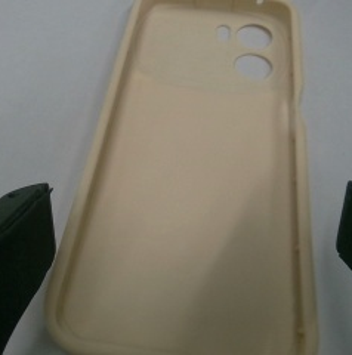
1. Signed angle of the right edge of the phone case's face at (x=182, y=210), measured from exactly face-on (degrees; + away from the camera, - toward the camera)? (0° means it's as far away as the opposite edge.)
6
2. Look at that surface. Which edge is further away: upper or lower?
Upper.
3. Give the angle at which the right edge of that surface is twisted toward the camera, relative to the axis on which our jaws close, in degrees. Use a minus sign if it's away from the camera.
-2
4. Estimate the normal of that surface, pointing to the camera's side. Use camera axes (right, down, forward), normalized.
x=0.07, y=-0.45, z=-0.89
